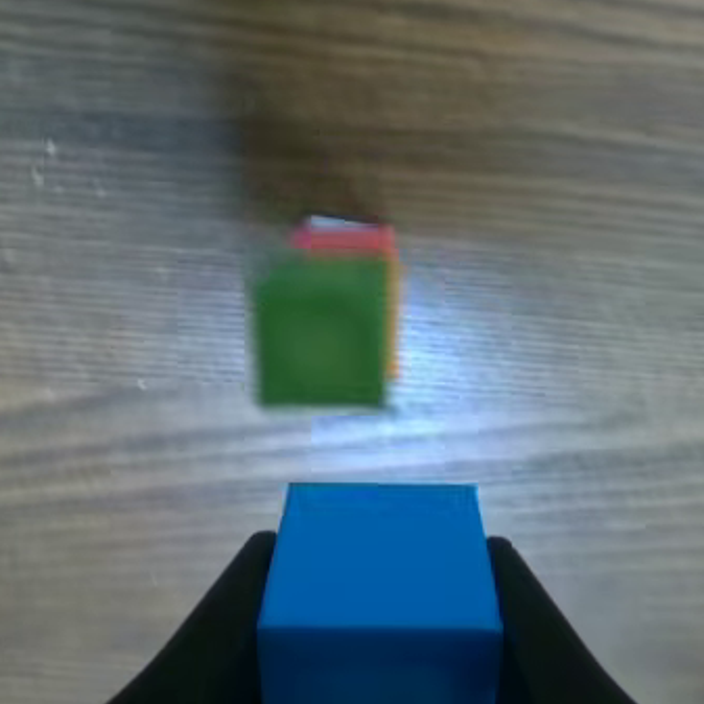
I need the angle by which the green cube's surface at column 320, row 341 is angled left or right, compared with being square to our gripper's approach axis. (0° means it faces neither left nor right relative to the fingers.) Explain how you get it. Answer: Normal (right, down, forward): [-0.06, 0.20, -0.98]
Fingers: [0.10, -0.55, 0.83]
Result: right by 3°
